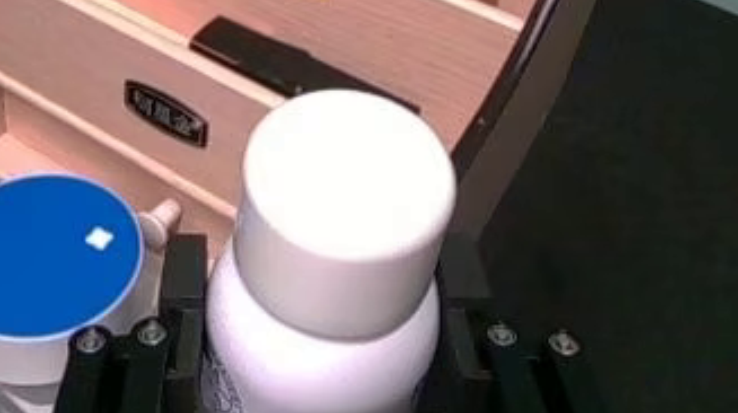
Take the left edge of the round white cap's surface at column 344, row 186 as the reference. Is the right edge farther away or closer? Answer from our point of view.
Farther away

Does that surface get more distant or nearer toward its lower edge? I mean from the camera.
Nearer

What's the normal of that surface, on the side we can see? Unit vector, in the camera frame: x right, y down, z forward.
x=0.13, y=-0.62, z=-0.78

